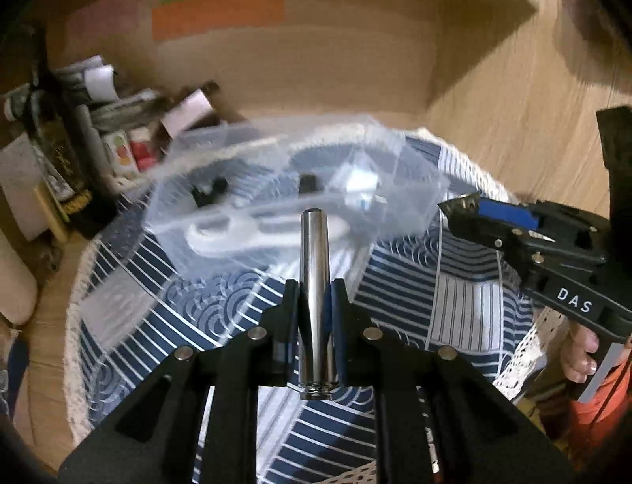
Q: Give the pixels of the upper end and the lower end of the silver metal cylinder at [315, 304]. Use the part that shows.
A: [313, 208] and [317, 399]
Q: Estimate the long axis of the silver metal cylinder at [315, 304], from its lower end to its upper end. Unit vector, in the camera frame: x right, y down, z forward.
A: (-0.02, -0.85, 0.53)
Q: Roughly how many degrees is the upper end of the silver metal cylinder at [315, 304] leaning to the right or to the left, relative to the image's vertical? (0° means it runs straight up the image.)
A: to the left by 1 degree
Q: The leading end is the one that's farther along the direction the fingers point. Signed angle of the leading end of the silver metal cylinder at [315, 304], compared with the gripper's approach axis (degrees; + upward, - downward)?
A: 39
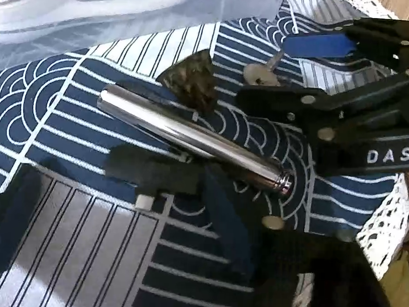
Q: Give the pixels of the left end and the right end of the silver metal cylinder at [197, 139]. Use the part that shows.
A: [101, 91] and [292, 187]
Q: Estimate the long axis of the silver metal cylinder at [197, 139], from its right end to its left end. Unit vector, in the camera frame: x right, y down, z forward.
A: (-0.89, -0.45, -0.07)
